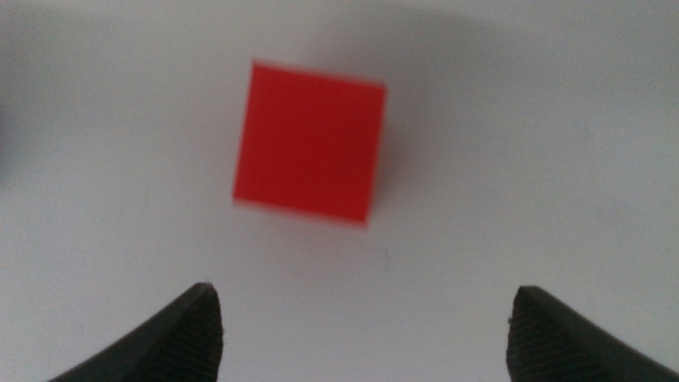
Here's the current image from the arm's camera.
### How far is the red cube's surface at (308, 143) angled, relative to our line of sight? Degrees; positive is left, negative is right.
5

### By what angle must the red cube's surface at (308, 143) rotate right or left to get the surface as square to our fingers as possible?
Turn it 2 degrees right.

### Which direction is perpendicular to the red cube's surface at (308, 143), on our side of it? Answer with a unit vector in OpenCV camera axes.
x=-0.03, y=0.03, z=-1.00

